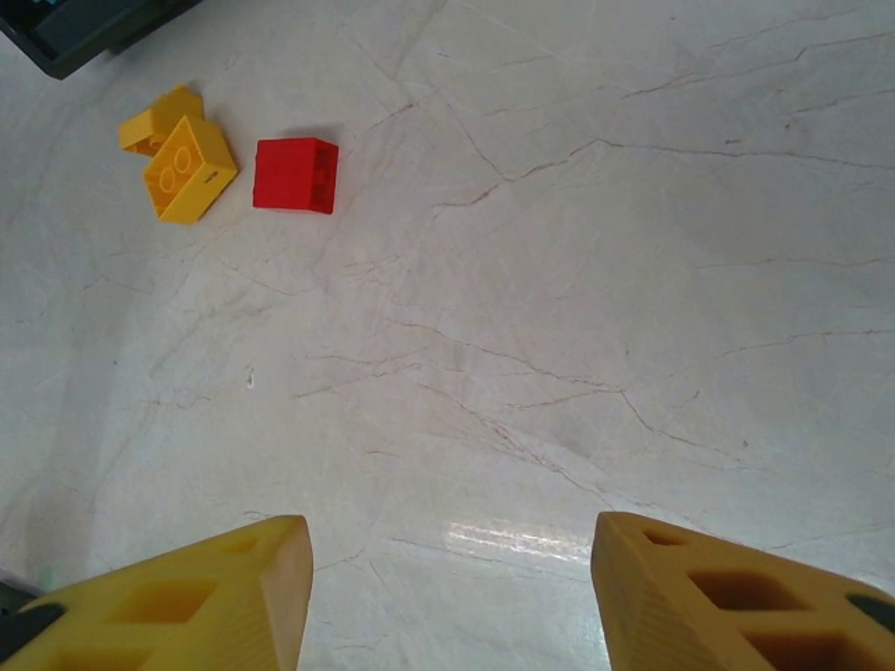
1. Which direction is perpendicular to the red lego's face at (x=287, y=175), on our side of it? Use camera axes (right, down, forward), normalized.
[-0.52, 0.04, -0.85]
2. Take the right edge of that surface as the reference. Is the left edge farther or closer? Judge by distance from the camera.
Farther.
